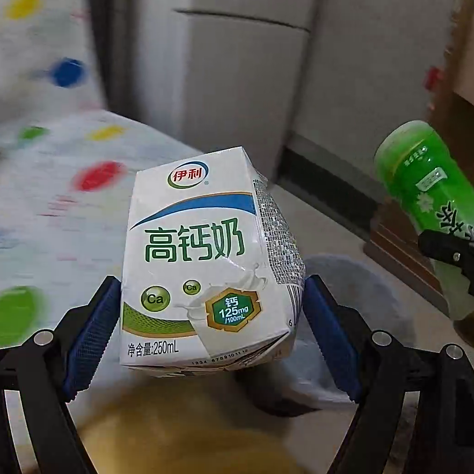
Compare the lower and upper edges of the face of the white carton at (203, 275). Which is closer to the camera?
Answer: Lower.
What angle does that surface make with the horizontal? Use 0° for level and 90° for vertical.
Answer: 19°.
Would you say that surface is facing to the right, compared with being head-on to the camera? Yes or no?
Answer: No.
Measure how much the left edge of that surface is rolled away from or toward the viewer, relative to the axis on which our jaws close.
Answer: Away by 11°.
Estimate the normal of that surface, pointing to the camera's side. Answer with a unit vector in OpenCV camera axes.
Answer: [-0.09, -0.50, -0.86]
